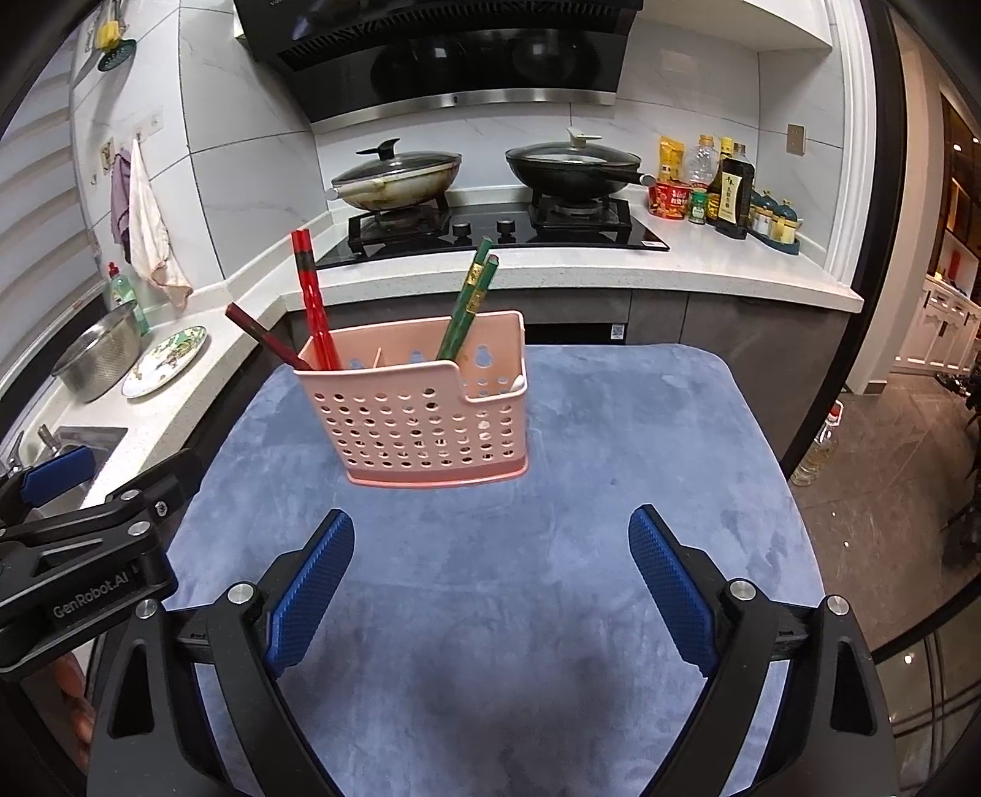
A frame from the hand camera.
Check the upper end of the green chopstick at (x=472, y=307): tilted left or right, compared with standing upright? right
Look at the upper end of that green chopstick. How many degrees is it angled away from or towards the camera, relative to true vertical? towards by 2°
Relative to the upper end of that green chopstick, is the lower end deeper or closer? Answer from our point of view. deeper
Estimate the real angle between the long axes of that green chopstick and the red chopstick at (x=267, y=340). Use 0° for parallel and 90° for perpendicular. 49°
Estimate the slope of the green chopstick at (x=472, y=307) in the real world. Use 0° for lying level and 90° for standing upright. 63°
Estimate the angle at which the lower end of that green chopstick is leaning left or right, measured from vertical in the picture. left by 24°
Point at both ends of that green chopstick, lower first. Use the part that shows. (x=450, y=359) and (x=495, y=255)
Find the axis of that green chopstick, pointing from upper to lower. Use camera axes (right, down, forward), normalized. x=-0.38, y=0.70, z=0.61
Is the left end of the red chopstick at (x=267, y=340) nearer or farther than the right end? nearer
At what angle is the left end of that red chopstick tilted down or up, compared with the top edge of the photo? up by 38°
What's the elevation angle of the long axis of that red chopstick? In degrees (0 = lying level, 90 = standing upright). 65°
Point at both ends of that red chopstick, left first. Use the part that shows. (x=226, y=307) and (x=309, y=372)
